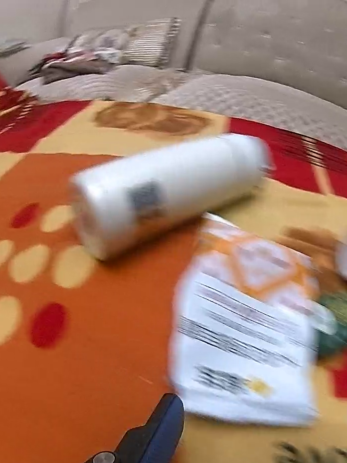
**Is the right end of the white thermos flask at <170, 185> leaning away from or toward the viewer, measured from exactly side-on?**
Away.

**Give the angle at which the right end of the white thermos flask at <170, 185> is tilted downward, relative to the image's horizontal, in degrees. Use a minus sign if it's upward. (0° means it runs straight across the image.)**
-22

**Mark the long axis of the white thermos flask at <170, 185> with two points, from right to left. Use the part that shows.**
<269, 153> and <76, 230>

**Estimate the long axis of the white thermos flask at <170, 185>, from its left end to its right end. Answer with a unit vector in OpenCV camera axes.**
(0.78, -0.39, 0.49)

